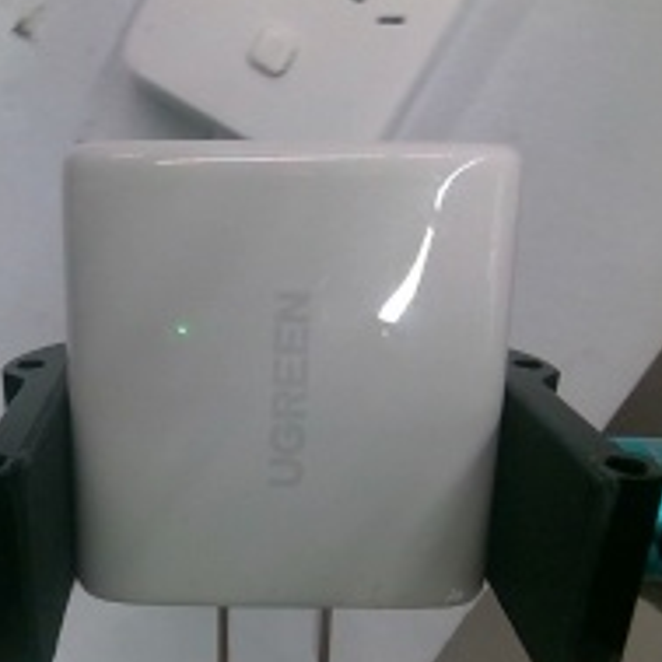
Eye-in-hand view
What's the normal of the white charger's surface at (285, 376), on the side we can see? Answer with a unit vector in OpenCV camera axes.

(0.11, 0.13, -0.98)

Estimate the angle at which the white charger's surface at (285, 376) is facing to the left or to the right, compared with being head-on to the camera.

to the right by 3 degrees

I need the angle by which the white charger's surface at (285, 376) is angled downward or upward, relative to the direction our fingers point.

upward by 6 degrees

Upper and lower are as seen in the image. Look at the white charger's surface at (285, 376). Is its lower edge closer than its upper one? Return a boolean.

false

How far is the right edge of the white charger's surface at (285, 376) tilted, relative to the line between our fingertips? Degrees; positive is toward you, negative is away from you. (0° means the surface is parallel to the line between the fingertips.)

3

